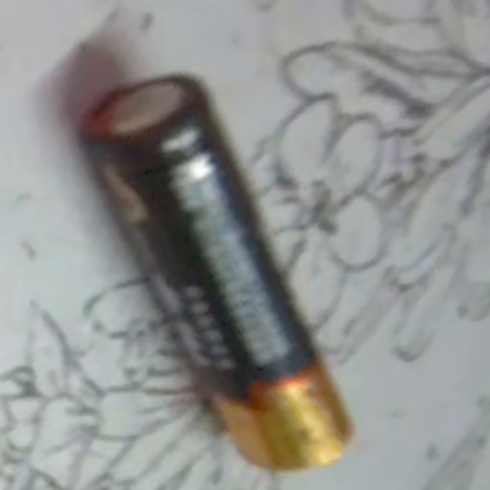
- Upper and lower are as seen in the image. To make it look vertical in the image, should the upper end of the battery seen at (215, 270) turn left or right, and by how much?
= turn it 24 degrees right
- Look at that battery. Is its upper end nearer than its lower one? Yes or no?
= yes
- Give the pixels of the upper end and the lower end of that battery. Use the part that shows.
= (132, 82) and (304, 470)
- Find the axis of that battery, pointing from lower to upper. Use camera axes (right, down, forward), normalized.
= x=-0.29, y=-0.77, z=-0.57
